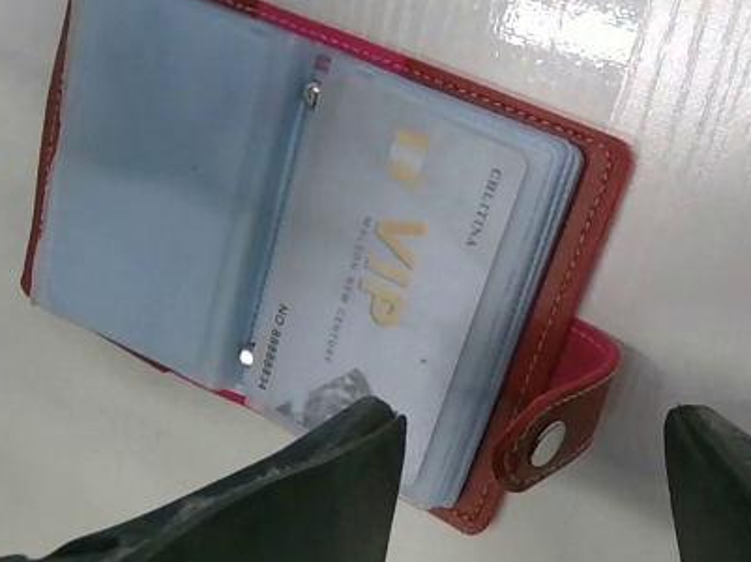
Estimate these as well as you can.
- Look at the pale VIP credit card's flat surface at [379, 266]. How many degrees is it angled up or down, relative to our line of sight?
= down by 7°
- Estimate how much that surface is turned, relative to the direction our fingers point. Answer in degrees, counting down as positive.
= -39
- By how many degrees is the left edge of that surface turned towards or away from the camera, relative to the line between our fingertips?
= away from the camera by 19°
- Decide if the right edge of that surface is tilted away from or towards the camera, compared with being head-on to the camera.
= towards the camera
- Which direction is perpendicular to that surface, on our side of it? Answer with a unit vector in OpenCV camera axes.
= [-0.53, 0.13, -0.84]
